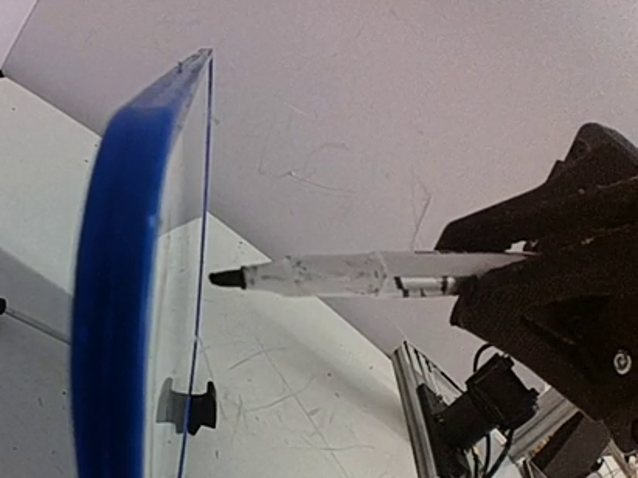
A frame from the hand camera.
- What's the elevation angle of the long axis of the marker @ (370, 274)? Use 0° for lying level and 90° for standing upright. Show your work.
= Ends: right (530, 268); left (210, 283)
Axis, left to right (right, down, forward): (0.91, -0.04, 0.41)
Up: (0.64, -0.74, -0.21)
Result: 32 deg.
